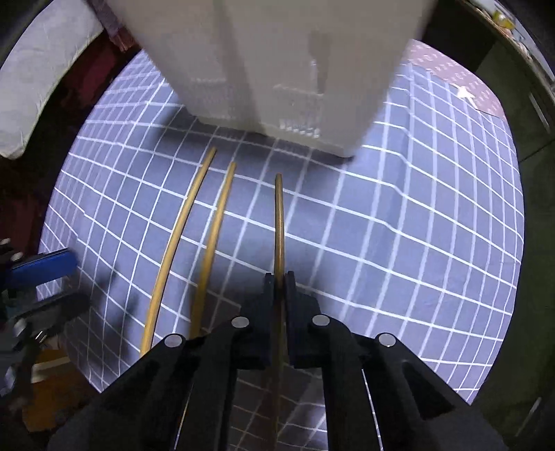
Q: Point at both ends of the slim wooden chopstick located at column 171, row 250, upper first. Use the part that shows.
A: column 214, row 147 and column 144, row 357
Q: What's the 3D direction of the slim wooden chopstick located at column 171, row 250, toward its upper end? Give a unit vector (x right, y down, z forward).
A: x=0.34, y=-0.93, z=0.14
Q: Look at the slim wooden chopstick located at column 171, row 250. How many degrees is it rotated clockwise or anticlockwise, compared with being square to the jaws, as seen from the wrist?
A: 21 degrees clockwise
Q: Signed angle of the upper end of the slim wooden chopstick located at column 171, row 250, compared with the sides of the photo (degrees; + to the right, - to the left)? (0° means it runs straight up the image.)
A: 18
